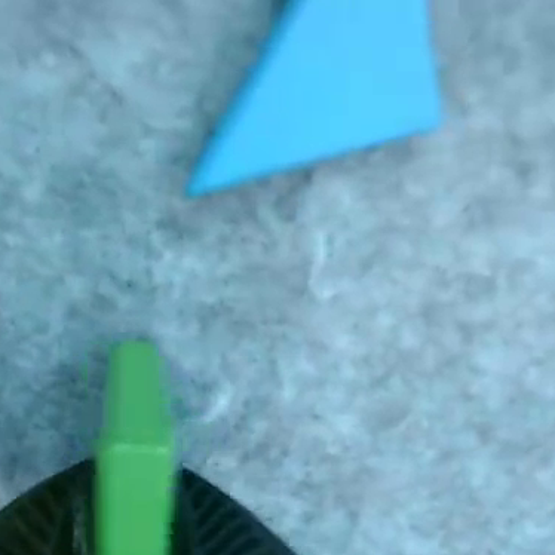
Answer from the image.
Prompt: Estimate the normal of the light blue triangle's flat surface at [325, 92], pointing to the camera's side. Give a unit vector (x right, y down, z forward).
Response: (0.15, 0.24, -0.96)

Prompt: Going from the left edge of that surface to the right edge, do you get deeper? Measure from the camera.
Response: Yes

